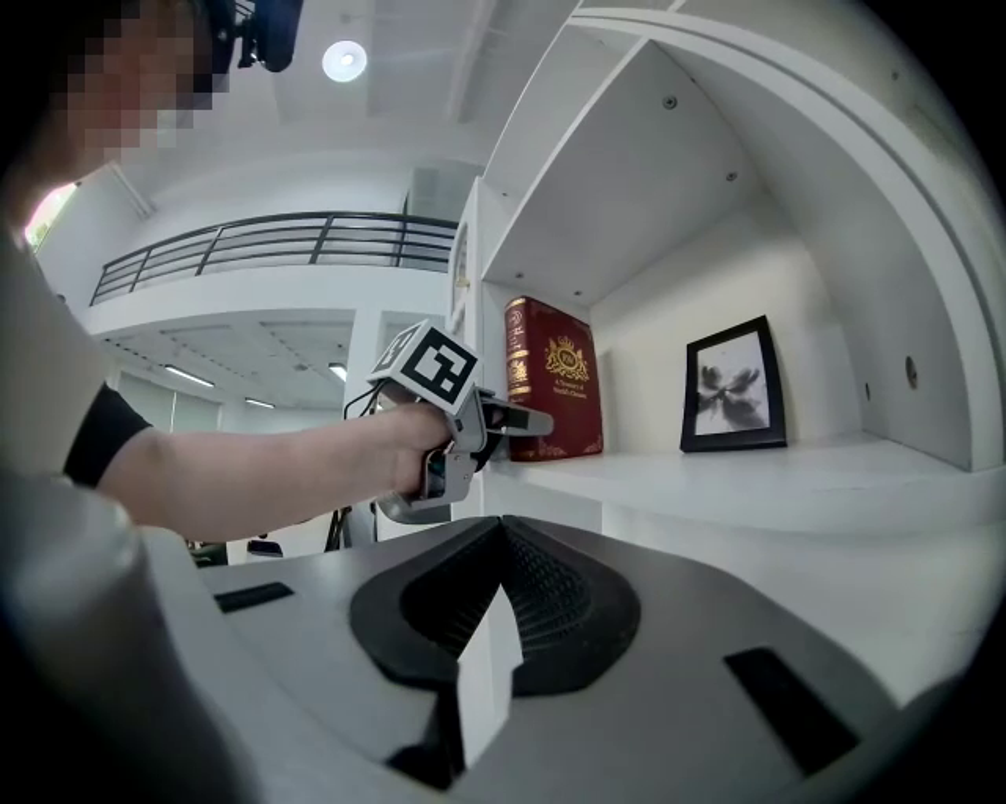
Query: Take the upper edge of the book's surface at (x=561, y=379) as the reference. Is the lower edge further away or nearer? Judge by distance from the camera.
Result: nearer
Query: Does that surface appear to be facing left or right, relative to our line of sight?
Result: right
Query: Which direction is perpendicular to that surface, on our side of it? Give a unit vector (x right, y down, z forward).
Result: (0.53, -0.18, -0.83)
